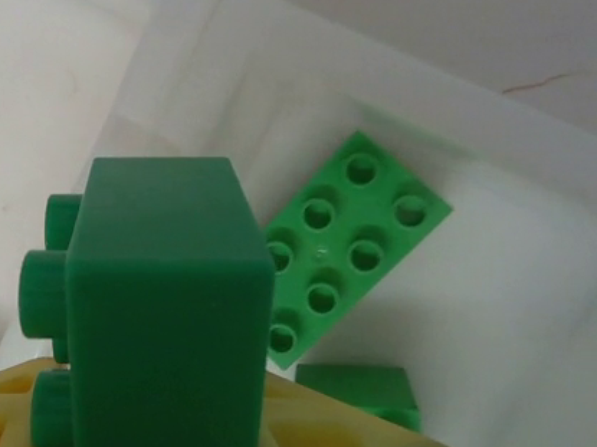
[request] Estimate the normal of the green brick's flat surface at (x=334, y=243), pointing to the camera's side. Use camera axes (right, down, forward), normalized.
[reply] x=-0.07, y=0.03, z=-1.00
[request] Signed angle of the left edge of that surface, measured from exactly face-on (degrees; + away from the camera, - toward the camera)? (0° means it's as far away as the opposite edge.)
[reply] 0
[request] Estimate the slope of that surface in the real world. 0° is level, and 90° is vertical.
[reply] 5°
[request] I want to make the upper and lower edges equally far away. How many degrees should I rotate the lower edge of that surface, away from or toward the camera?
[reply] turn it toward the camera by 4°
